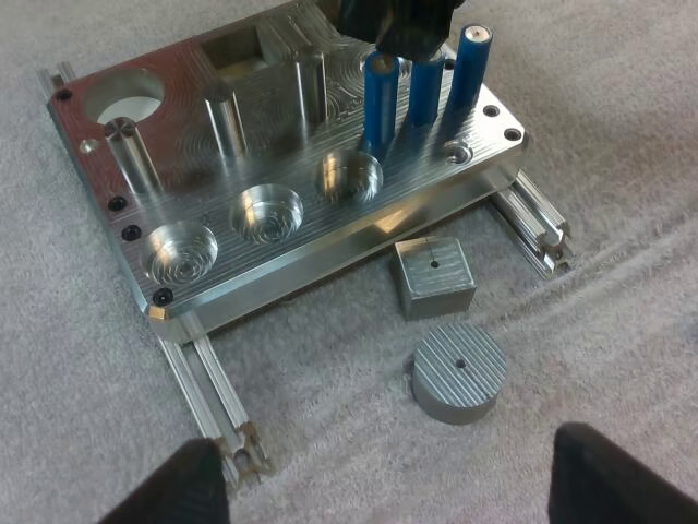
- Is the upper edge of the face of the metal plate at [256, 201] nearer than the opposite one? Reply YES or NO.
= NO
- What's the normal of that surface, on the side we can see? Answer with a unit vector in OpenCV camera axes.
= (0.00, -0.51, -0.86)
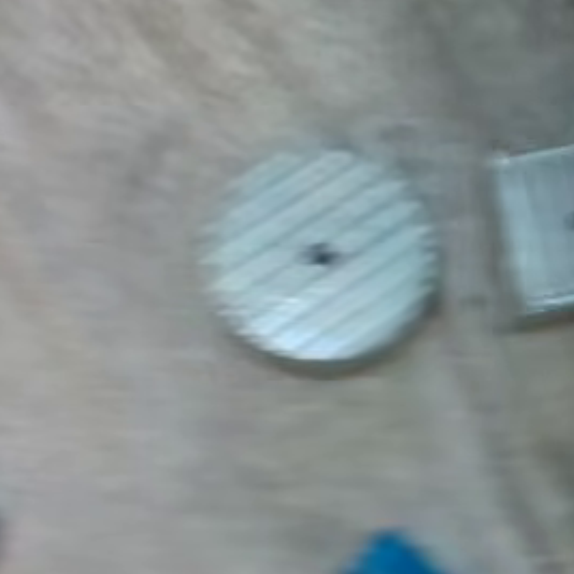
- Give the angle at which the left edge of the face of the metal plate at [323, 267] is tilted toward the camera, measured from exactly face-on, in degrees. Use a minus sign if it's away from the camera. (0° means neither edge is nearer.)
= -2
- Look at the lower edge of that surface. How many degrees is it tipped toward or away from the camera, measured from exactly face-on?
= toward by 16 degrees
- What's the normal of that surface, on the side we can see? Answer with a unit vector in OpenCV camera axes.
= (-0.06, -0.25, -0.97)
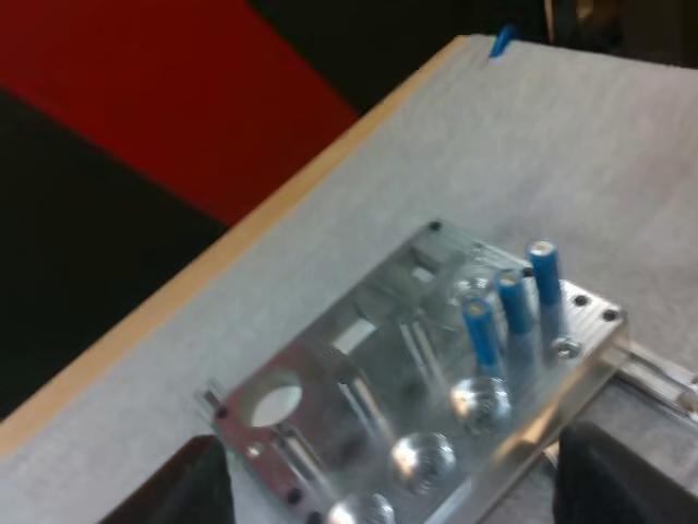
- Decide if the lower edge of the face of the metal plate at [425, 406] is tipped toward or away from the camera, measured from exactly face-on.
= toward
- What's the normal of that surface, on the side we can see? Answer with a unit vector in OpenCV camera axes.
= (-0.32, -0.67, -0.66)
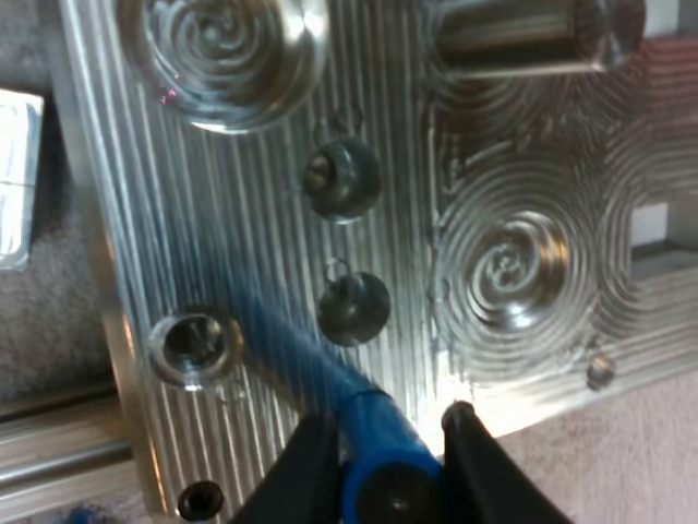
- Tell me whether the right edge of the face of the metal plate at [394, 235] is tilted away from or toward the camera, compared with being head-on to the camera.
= away
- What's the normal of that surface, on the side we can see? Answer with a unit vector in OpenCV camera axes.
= (0.38, 0.24, -0.89)
